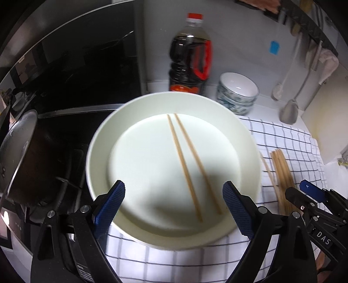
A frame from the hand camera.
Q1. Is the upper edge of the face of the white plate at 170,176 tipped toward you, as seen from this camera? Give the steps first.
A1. Normal (right, down, forward): x=0.05, y=-0.58, z=-0.81
Result: No.

